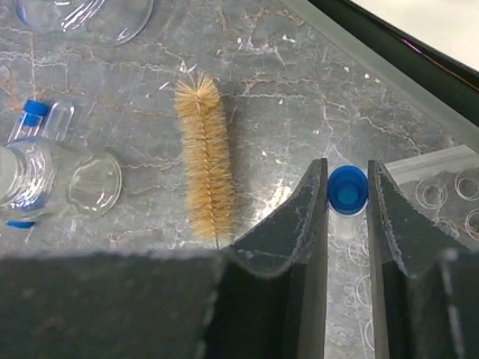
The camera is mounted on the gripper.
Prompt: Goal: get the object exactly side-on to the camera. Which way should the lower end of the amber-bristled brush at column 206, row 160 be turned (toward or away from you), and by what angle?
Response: turn it away from me by 6°

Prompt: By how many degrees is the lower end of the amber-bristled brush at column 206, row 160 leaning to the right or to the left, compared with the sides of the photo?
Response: right by 5°

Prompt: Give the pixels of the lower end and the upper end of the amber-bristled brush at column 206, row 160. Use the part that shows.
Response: column 214, row 247 and column 199, row 74

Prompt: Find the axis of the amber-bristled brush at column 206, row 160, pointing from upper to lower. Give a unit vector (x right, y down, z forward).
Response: [0.11, 0.99, -0.06]

